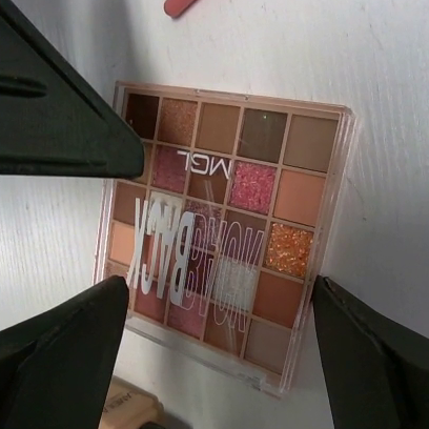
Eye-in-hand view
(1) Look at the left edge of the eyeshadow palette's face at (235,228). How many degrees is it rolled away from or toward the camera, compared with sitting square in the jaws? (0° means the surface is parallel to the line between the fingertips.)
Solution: Away by 26°.
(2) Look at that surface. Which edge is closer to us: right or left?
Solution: Right.
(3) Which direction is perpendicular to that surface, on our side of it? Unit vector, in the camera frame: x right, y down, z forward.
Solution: (-0.49, 0.05, -0.87)
